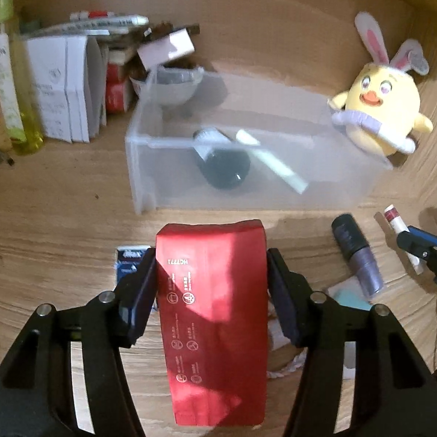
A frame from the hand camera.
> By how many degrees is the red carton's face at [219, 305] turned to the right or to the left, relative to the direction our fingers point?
4° left
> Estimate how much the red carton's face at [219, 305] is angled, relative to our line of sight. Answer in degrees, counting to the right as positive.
-1
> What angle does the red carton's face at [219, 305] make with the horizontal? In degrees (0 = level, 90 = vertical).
25°
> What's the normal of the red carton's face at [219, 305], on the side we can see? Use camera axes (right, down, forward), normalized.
x=-0.02, y=-0.24, z=-0.97
